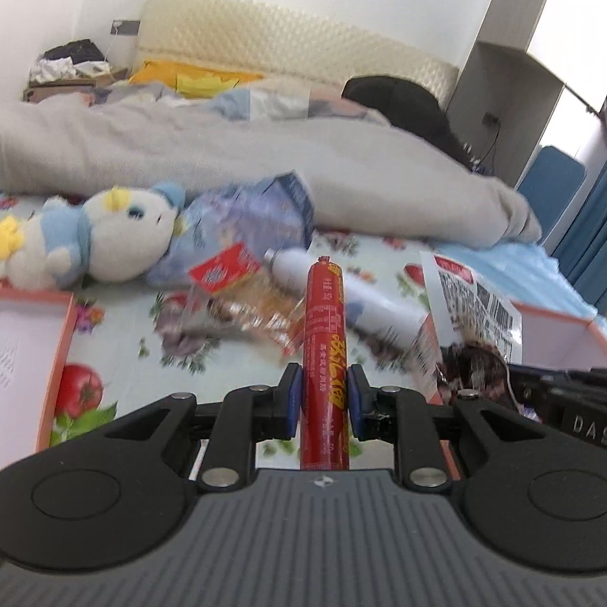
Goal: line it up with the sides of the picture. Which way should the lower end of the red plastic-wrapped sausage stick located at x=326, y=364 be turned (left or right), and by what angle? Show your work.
Ends: lower x=324, y=469; upper x=327, y=257
Result: turn it right by 1°

